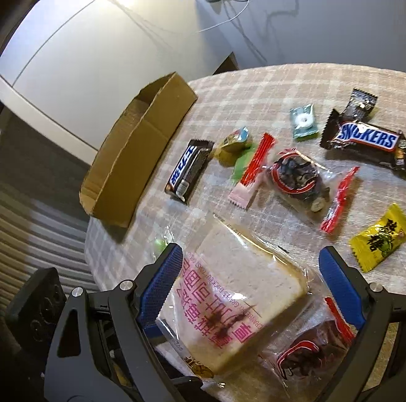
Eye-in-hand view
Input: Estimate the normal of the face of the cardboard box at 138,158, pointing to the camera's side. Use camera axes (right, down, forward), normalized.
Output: [0.73, 0.24, -0.64]
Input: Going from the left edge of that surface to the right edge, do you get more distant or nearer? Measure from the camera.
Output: More distant.
